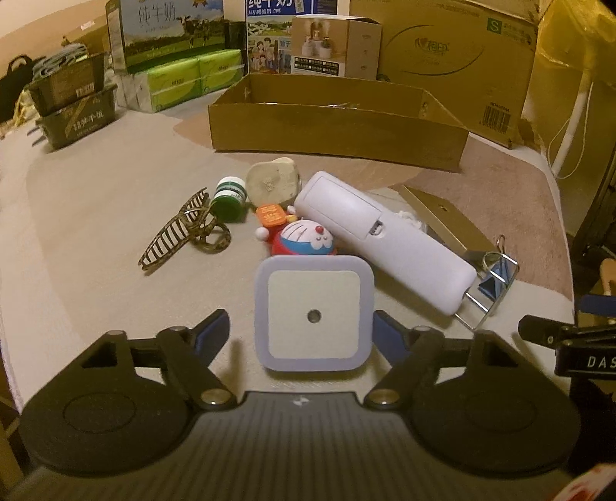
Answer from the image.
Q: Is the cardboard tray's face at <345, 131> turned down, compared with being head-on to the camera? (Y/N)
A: Y
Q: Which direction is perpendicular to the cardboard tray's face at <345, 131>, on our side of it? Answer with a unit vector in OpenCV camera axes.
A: (-0.06, 0.74, -0.67)
